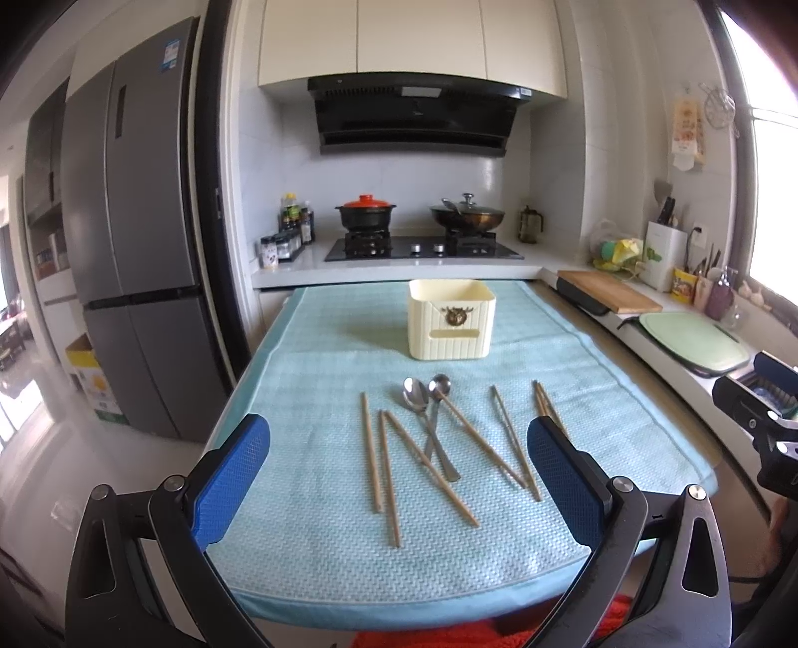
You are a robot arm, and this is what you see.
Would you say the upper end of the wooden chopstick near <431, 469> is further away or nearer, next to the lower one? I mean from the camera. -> Further away
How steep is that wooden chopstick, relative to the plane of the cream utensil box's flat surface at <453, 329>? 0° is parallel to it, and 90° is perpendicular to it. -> 64 deg
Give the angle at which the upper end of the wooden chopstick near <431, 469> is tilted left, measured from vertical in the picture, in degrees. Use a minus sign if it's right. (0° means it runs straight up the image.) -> 38
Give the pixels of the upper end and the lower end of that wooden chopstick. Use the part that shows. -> <385, 409> and <478, 526>
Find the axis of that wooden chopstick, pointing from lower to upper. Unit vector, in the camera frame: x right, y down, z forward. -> x=-0.45, y=-0.36, z=0.82
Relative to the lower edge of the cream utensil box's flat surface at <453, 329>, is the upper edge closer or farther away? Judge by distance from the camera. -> Closer
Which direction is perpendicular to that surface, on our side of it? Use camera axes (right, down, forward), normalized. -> x=0.02, y=0.45, z=-0.89
